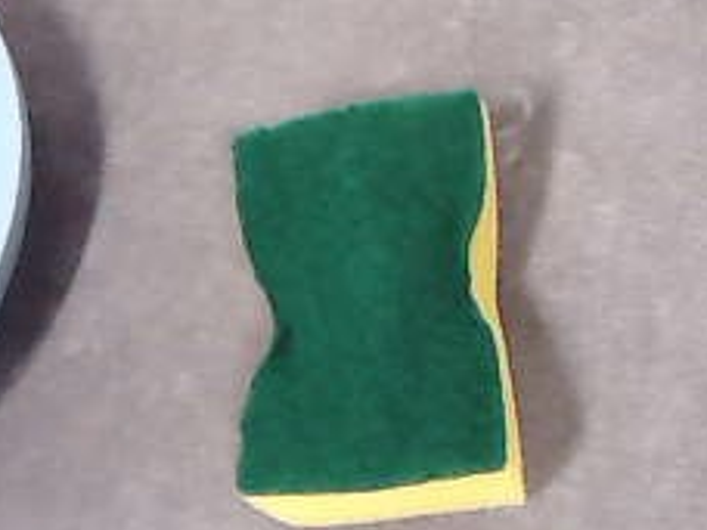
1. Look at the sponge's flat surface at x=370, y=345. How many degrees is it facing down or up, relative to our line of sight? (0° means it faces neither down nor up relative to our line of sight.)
17° up
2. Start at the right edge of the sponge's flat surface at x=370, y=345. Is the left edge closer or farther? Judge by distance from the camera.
Farther
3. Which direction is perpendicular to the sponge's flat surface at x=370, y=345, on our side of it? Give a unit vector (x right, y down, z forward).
x=-0.29, y=-0.34, z=-0.89
